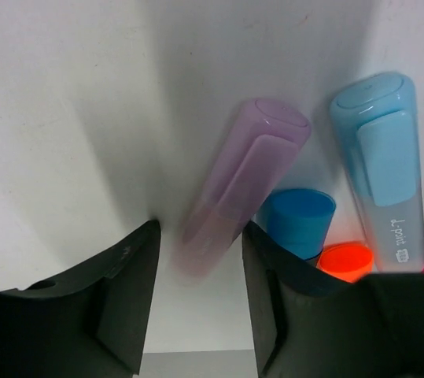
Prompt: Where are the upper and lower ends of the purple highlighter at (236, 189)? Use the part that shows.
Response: (287, 104) and (186, 272)

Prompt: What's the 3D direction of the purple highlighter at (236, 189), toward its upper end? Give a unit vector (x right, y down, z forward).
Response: [0.36, -0.68, -0.64]

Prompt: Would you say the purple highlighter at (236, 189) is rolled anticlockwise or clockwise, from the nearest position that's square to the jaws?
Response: clockwise

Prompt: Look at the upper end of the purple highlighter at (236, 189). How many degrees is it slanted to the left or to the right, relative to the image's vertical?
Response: to the right by 31 deg

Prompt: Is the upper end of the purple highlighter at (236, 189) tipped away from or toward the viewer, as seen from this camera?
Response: toward the viewer

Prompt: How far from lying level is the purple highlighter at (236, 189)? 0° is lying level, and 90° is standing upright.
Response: 3 deg

